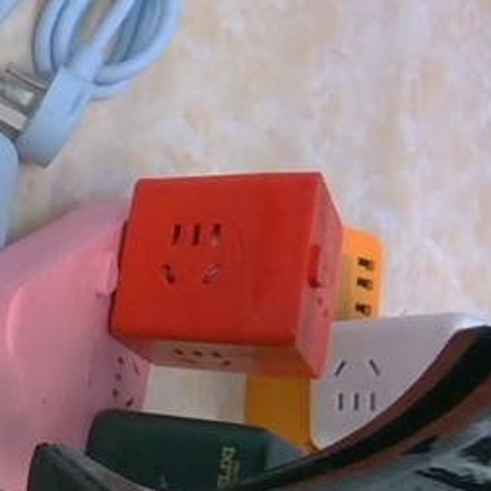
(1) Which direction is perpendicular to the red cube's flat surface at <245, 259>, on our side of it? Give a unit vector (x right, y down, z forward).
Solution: x=-0.22, y=-0.34, z=-0.92
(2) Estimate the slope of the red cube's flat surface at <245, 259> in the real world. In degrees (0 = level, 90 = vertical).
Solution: 68 degrees.
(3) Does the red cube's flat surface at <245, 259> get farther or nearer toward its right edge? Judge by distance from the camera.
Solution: Nearer.
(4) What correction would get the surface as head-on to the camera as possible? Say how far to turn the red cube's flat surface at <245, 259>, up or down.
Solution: Turn it 19 degrees down.
